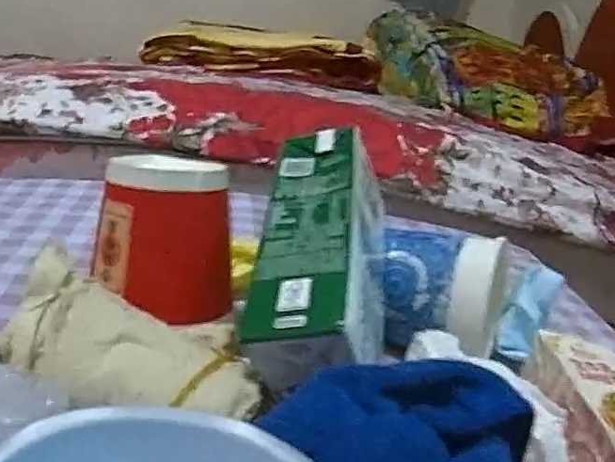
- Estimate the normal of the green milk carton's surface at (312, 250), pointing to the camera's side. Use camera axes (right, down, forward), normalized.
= (-0.28, -0.77, -0.58)
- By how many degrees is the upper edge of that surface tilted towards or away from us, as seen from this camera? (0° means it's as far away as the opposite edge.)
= 51 degrees away
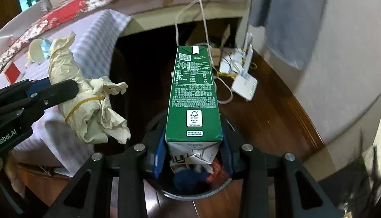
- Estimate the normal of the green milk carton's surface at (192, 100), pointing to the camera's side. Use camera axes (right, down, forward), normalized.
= (0.02, -0.63, -0.78)
